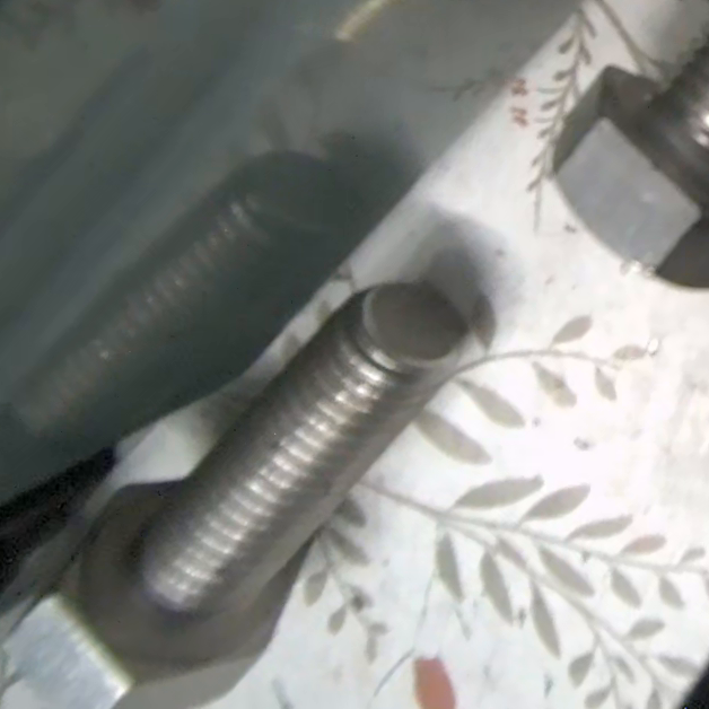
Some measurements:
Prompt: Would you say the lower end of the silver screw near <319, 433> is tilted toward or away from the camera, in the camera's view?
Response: Away from the camera

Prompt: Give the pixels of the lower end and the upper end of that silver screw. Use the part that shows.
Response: <163, 609> and <439, 295>

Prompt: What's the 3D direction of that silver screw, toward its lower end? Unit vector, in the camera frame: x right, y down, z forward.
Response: x=-0.50, y=0.65, z=0.57

